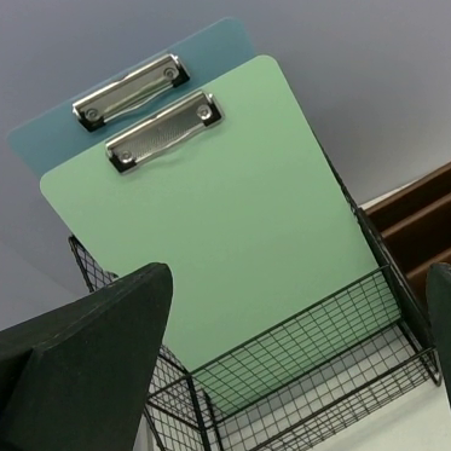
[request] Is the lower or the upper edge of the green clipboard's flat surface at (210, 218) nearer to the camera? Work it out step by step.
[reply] Normal (right, down, forward): [0.08, 0.32, -0.94]
Result: Upper
